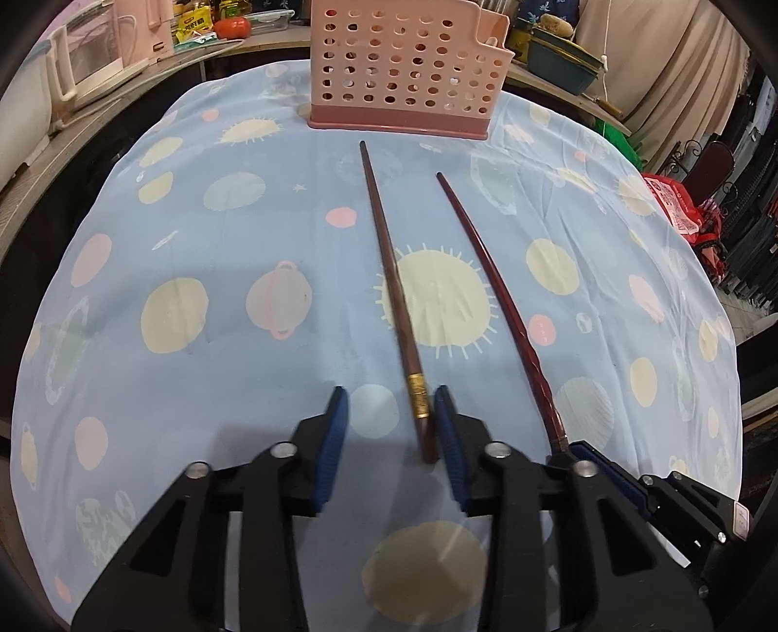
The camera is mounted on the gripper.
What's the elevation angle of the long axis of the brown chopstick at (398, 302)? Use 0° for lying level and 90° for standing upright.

1 degree

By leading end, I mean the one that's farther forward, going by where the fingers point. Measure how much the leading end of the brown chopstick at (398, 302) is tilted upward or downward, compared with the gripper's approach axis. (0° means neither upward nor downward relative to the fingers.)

46 degrees up

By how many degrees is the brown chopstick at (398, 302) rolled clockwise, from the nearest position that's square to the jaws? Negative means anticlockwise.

-14

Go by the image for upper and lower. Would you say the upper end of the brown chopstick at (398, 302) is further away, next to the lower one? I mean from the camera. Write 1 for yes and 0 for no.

1

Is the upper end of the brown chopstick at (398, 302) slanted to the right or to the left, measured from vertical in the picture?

left

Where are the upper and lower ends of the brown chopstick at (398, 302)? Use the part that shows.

(361, 141) and (432, 463)

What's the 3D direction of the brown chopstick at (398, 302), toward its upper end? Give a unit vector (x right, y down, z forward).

(-0.17, -0.87, 0.46)

